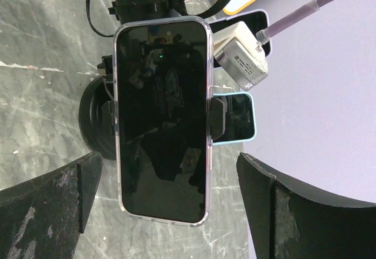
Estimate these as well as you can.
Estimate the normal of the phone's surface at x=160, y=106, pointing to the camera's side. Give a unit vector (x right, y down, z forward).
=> (-0.23, 0.16, -0.96)
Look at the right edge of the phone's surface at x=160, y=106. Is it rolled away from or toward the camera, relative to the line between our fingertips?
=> Toward the camera
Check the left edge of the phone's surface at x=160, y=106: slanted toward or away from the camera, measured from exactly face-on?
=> Away from the camera
